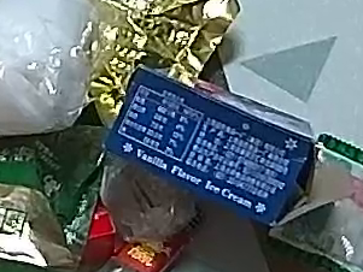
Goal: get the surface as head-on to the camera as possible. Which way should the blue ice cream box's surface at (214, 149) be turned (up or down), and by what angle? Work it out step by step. Normal (right, down, forward): [-0.08, -0.01, -1.00]
Result: turn it 1 degree up
